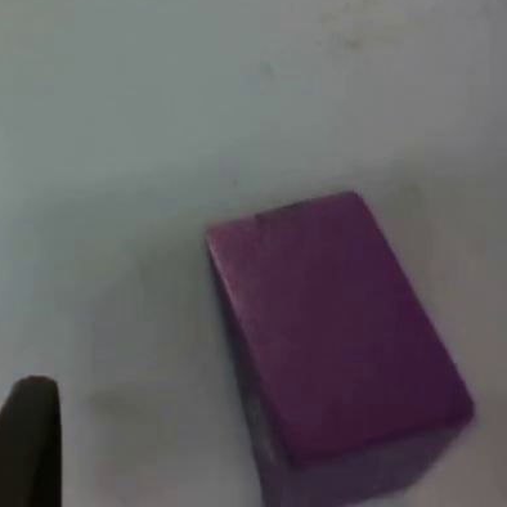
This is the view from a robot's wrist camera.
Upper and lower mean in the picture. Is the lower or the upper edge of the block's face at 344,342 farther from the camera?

upper

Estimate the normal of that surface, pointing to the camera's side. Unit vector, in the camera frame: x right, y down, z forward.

[0.02, -0.51, -0.86]

